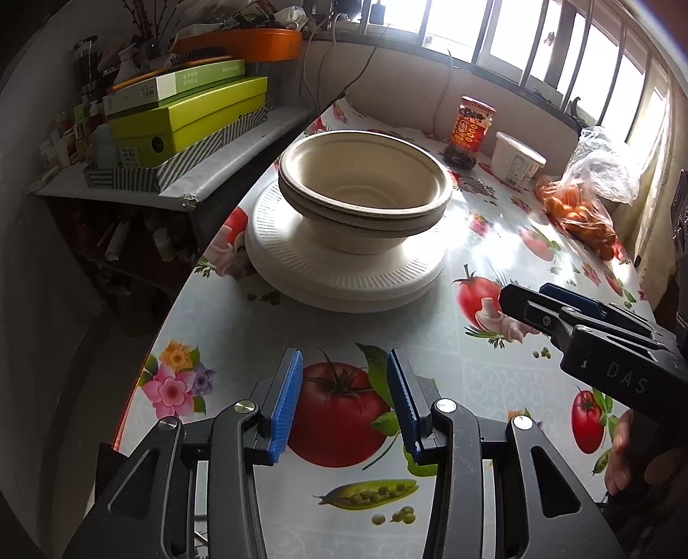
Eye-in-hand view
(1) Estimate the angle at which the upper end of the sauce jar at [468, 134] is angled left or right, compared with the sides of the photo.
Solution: 20° right
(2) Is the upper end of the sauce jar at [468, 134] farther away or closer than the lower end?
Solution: closer
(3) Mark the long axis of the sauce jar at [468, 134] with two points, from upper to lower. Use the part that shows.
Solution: [479, 101] and [456, 167]
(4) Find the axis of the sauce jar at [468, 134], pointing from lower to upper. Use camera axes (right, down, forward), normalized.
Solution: (0.14, -0.66, -0.74)
